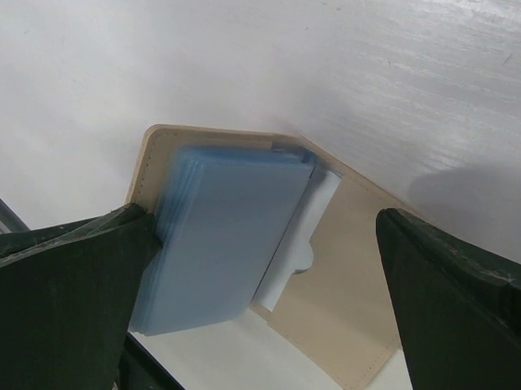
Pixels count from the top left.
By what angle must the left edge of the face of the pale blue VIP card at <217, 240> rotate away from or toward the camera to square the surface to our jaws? Turn it away from the camera by 33 degrees
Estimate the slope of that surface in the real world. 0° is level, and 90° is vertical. 72 degrees
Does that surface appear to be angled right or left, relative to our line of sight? Right
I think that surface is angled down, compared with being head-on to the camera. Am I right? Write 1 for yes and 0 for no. 1
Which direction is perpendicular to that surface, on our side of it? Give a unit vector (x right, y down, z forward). [0.53, 0.56, -0.63]
